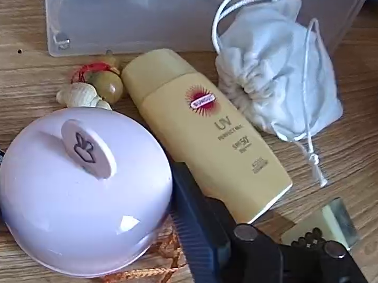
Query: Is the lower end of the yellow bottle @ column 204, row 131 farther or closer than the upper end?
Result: Closer
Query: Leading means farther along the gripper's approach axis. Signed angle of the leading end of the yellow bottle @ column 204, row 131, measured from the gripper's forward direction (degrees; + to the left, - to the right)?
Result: 32
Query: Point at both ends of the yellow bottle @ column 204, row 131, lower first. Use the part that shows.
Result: column 269, row 207 and column 135, row 57
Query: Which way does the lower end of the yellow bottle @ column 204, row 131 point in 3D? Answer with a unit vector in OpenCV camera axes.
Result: x=0.62, y=0.72, z=-0.31
